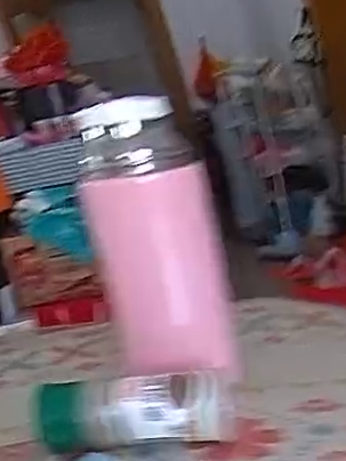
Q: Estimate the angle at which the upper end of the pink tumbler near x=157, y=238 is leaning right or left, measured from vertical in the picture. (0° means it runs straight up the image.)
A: 10° left
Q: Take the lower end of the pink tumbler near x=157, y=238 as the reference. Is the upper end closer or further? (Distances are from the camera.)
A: closer
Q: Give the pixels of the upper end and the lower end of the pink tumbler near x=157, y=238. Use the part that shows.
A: x=127, y=97 and x=179, y=383
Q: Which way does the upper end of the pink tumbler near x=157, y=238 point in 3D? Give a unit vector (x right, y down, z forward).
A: (-0.12, -0.98, -0.12)
